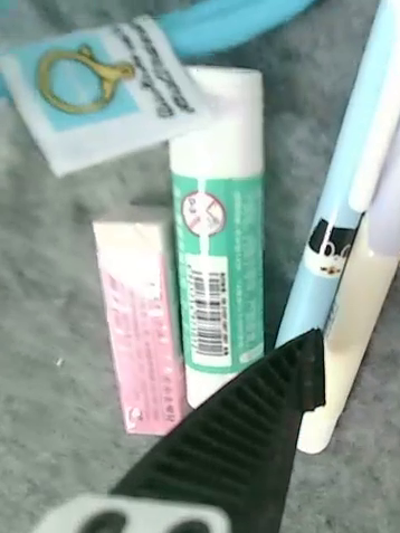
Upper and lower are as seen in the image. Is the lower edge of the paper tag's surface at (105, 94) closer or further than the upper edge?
closer
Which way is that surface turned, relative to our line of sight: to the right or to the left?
right
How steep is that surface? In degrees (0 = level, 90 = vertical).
47°
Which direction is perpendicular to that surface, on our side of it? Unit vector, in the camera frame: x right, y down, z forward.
x=0.26, y=-0.19, z=-0.95
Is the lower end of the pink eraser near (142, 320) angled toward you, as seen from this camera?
no
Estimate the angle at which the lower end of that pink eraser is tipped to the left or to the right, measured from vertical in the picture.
right by 8°
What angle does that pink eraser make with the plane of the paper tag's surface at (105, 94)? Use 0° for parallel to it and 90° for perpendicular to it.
29°
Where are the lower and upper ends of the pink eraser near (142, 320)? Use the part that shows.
(157, 436) and (127, 206)
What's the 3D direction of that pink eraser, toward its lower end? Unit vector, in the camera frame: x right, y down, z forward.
x=0.07, y=0.94, z=0.35
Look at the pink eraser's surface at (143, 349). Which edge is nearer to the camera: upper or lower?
upper
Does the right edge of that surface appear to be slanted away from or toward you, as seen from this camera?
toward
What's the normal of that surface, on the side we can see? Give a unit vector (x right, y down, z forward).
x=-0.23, y=0.37, z=-0.90
